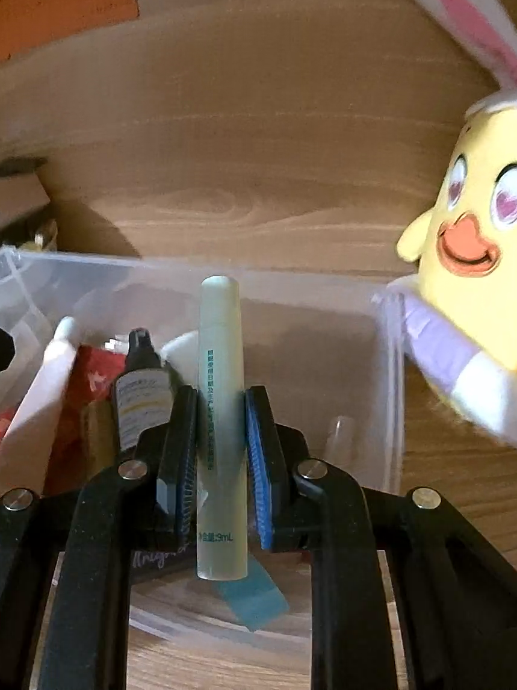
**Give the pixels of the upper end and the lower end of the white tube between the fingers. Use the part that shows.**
(220, 276) and (222, 580)

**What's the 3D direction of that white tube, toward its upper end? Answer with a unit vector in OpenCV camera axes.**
x=-0.06, y=-0.89, z=0.44

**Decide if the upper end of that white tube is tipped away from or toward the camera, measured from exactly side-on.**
away

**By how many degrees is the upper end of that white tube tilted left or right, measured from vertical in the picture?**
0°

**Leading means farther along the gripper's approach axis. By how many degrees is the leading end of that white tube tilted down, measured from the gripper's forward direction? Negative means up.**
-43

